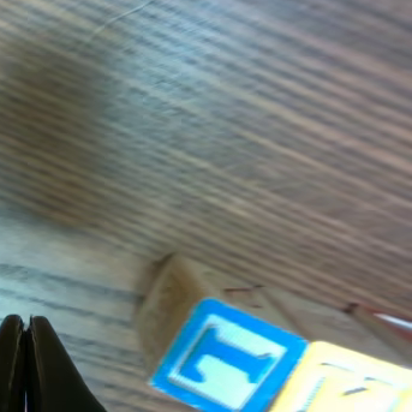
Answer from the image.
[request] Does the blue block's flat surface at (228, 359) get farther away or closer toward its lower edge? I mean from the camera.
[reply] Farther away.
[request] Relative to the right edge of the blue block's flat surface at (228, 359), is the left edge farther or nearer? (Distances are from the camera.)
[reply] Nearer.
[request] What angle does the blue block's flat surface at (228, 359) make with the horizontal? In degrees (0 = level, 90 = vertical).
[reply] 4 degrees.
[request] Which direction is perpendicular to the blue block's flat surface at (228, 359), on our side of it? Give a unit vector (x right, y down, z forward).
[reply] x=0.26, y=0.23, z=-0.94
